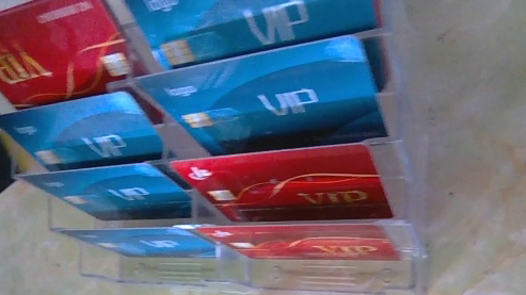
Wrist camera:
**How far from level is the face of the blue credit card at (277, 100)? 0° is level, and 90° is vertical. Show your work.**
Normal (right, down, forward): (-0.18, 0.80, -0.57)
Up: (-0.47, -0.31, -0.82)
Result: 72 degrees

